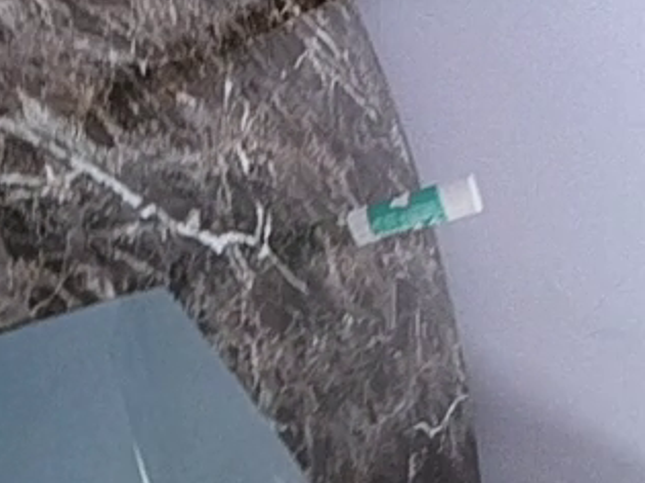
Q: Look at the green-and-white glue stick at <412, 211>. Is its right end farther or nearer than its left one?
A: nearer
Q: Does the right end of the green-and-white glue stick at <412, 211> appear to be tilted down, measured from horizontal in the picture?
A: no
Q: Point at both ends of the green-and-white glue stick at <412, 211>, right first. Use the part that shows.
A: <479, 194> and <346, 229>
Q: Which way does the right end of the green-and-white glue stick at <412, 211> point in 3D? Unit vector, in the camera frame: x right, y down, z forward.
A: [0.90, -0.26, -0.34]
